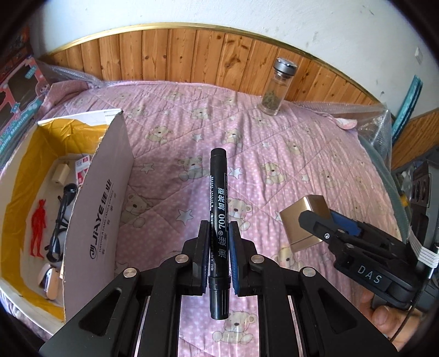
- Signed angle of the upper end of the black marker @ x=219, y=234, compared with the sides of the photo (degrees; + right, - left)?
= 0
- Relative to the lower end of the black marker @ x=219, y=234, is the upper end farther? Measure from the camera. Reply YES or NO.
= YES
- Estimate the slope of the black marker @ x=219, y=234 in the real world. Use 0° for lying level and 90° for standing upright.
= 9 degrees
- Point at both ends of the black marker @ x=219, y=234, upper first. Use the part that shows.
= x=219, y=148 and x=219, y=319
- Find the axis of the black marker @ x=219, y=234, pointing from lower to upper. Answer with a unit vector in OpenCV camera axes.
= (-0.01, -0.90, 0.44)
